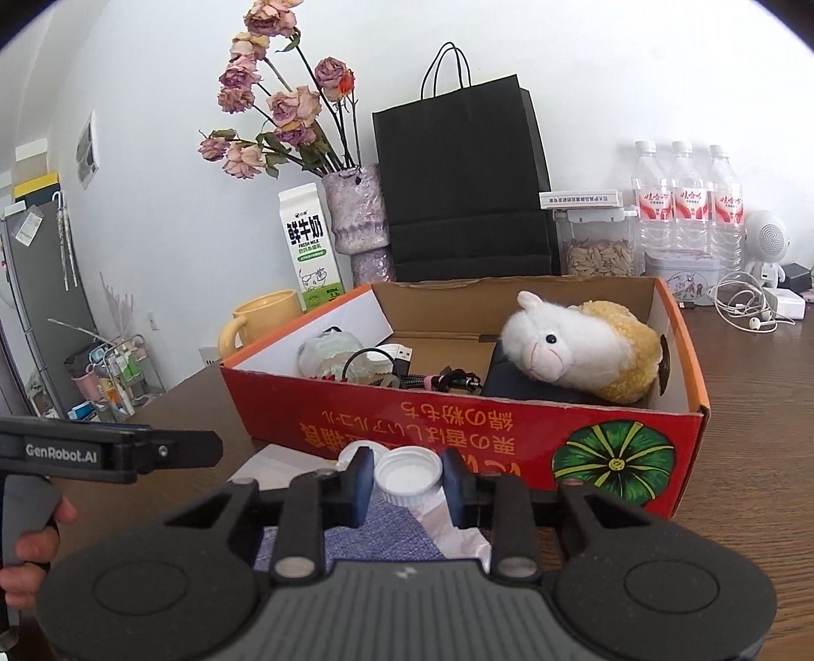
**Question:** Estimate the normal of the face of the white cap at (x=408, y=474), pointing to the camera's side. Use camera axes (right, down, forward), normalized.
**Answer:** [-0.11, -0.83, -0.54]

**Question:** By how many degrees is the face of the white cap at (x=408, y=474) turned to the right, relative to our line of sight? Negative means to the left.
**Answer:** -8

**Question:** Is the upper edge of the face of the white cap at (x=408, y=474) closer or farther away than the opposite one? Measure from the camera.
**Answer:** farther away

